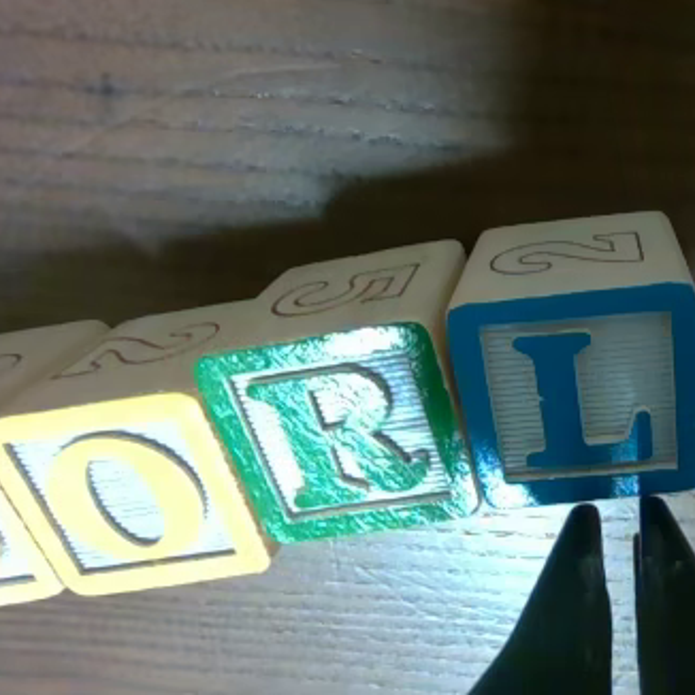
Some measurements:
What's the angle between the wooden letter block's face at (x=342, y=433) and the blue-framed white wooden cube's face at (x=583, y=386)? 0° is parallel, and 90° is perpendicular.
1 deg.

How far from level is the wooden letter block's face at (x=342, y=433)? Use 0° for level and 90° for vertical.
1 deg.

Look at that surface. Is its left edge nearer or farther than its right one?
Farther.

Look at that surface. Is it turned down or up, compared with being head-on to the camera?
Down.

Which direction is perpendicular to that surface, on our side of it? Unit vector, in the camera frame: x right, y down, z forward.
(-0.30, 0.43, -0.86)

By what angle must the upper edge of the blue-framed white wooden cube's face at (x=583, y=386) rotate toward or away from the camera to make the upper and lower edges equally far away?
Turn it 28 deg away from the camera.

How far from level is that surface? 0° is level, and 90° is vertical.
2 deg.

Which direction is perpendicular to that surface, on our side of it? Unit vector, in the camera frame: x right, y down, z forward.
(-0.28, 0.41, -0.87)

